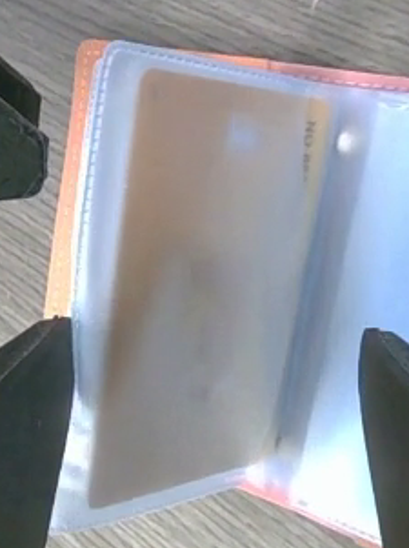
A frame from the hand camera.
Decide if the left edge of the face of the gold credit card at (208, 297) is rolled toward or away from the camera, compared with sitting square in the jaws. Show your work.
Normal (right, down, forward): x=0.74, y=0.23, z=-0.63
Line between the fingertips: x=1.00, y=0.01, z=-0.02
Result: Toward

